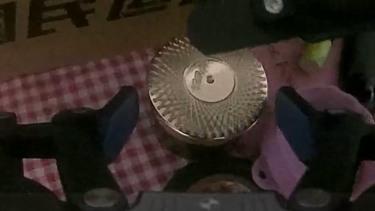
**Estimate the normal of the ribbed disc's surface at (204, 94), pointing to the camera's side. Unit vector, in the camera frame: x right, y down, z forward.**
[0.07, -0.32, -0.94]

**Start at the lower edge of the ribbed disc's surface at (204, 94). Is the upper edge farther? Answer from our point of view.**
yep

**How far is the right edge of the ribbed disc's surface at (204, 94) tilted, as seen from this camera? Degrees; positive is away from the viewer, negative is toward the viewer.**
7

